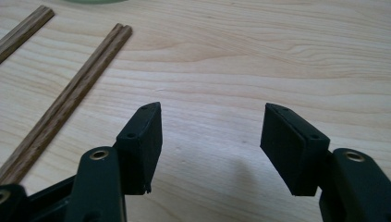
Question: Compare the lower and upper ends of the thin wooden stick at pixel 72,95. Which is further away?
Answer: the upper end

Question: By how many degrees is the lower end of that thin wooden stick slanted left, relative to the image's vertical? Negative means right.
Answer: 38

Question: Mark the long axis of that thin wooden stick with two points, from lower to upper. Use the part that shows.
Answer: 2,184 and 127,25

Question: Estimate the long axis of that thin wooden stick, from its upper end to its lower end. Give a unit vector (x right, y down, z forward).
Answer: (-0.33, 0.82, -0.46)

